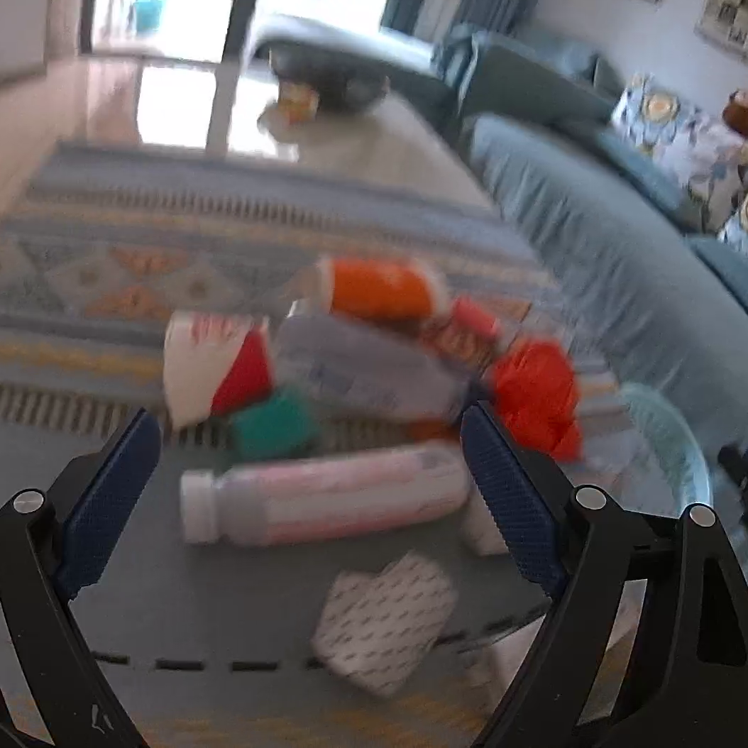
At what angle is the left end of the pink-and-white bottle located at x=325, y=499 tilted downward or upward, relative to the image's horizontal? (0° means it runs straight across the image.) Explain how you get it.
Ends: left x=179, y=513; right x=468, y=471
Result: downward by 8°
